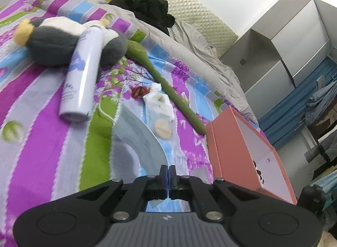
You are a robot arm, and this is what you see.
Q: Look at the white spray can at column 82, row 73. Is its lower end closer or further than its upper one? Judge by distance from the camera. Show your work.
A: Ends: lower column 74, row 121; upper column 96, row 26
Axis, upper to lower (right, down, forward): [0.07, 0.96, -0.28]
Result: Closer
